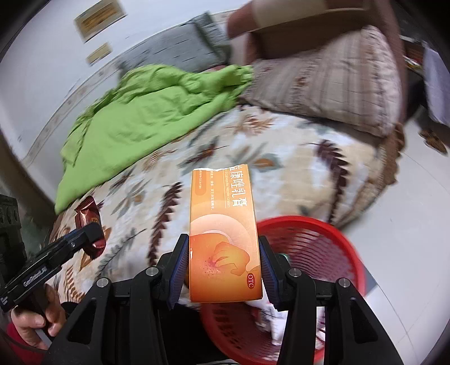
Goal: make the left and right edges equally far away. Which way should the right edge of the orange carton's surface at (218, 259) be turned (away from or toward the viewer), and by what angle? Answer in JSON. {"turn": "away", "degrees": 5}
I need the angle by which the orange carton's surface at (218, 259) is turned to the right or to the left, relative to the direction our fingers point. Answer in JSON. {"direction": "left", "degrees": 5}
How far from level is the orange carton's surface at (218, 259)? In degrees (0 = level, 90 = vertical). 25 degrees
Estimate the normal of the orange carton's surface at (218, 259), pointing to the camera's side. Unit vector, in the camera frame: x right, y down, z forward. x=-0.05, y=-0.51, z=-0.86
